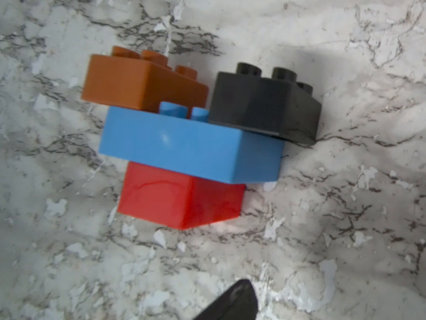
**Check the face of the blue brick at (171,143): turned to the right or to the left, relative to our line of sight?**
To the left

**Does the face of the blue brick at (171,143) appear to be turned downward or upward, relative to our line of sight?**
Upward

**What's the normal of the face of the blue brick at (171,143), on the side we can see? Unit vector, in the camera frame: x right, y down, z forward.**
[-0.66, -0.09, -0.74]

